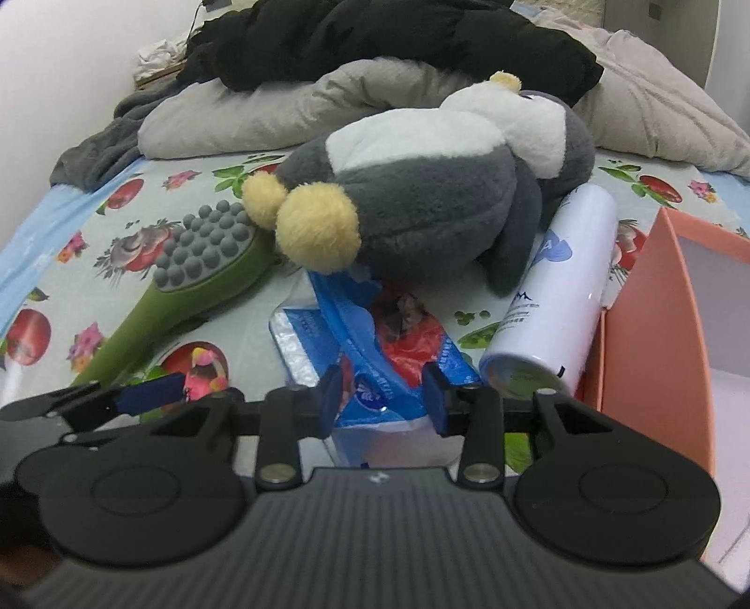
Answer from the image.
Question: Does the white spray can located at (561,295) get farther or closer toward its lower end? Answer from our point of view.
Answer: closer

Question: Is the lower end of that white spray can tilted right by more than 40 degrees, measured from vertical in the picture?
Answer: no

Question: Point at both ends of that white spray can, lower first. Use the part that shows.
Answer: (514,401) and (595,185)

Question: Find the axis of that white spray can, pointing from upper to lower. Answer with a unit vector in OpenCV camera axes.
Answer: (-0.58, 0.69, -0.43)

